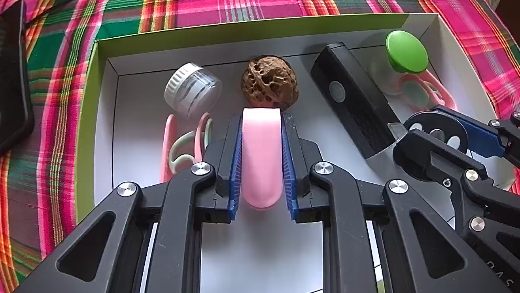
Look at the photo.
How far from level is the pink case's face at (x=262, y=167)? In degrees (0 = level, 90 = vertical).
5 deg
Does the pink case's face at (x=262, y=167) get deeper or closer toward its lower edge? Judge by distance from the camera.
closer
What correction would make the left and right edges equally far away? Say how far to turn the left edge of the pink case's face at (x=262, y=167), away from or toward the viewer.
turn it away from the viewer by 1 deg
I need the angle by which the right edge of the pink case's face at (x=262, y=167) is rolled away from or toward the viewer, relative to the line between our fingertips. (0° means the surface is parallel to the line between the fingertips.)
0 deg
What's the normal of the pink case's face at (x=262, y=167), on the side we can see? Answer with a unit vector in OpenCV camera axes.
(0.01, -0.23, -0.97)
